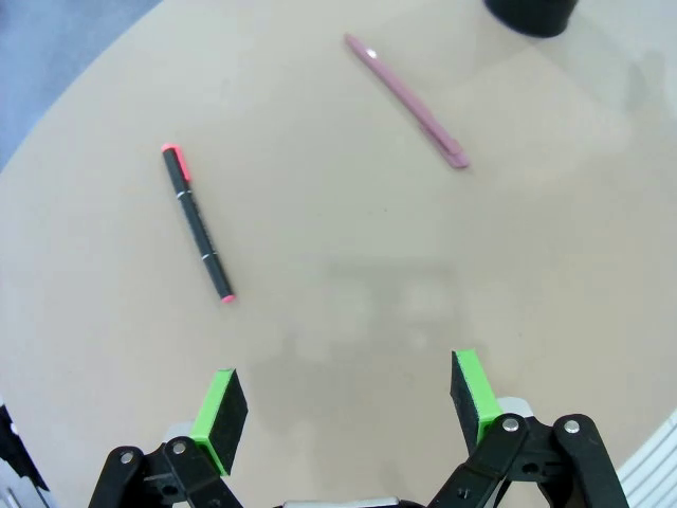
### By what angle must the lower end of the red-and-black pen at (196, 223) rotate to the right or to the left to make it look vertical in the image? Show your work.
Ends: lower (229, 301); upper (167, 144)
Result: turn it 22 degrees left

